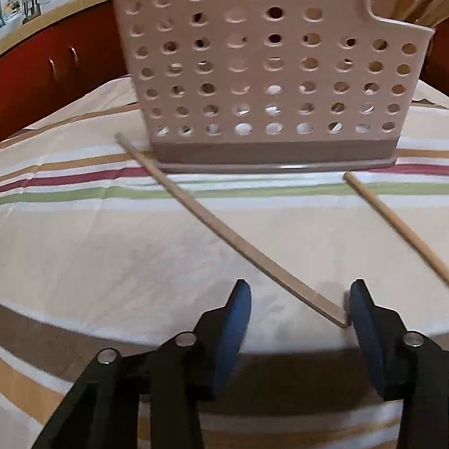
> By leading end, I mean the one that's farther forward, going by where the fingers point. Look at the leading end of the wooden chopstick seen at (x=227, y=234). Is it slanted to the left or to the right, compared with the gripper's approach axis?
To the left.
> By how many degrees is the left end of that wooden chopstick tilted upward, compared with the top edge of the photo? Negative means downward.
39
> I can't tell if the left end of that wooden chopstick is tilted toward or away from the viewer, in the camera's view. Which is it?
Away from the viewer.
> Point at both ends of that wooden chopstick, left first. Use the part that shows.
(x=115, y=135) and (x=348, y=325)
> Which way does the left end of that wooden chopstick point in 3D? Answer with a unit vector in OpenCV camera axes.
[-0.66, -0.52, 0.55]
